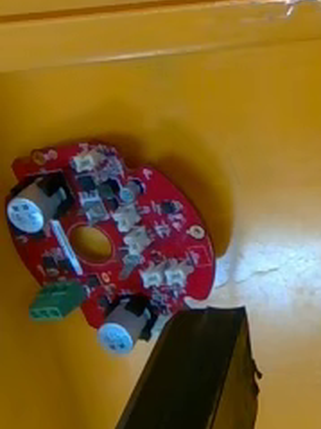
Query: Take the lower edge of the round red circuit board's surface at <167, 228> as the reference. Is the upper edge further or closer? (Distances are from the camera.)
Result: closer
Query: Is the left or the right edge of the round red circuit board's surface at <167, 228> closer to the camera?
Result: the right edge
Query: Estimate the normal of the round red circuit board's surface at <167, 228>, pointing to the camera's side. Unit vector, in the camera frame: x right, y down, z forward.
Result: (-0.42, 0.54, -0.73)
